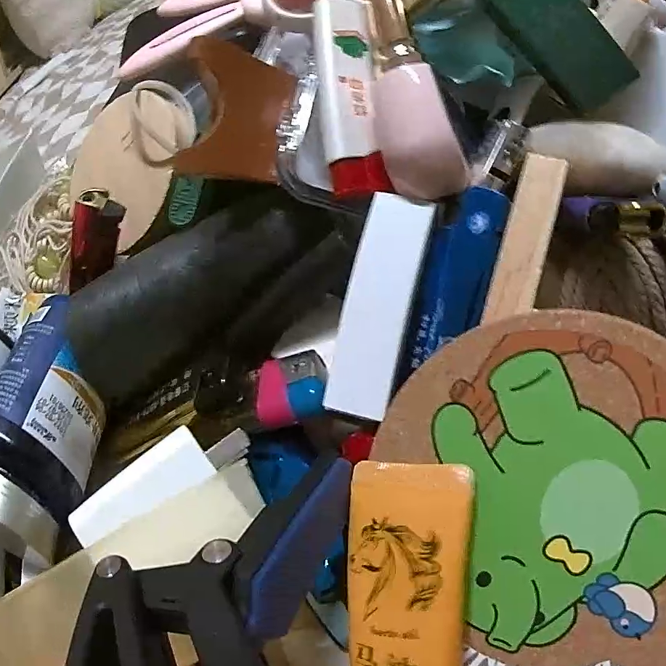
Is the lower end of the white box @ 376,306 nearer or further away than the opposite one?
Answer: nearer
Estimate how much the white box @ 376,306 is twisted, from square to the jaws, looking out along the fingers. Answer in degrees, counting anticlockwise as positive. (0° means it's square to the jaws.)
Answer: -8
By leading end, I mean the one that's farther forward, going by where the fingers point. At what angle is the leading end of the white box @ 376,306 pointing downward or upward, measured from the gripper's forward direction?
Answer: 62 deg upward
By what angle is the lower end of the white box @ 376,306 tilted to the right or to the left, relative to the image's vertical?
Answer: 12 deg to the left
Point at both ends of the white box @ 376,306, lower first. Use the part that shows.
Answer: 355,418 and 404,195
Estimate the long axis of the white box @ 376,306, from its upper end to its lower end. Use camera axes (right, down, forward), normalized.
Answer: [-0.22, 0.97, -0.14]
